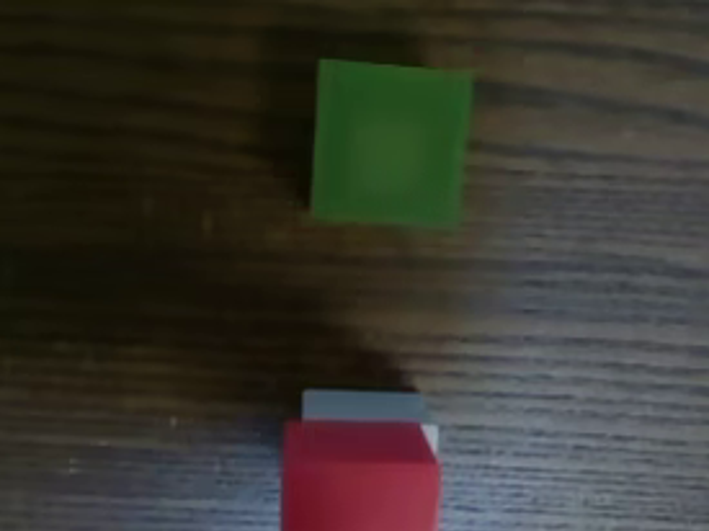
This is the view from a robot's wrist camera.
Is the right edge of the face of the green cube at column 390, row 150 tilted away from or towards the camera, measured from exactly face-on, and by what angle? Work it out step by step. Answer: Normal (right, down, forward): (0.06, 0.09, -0.99)
Result: Away from the camera by 6 degrees.
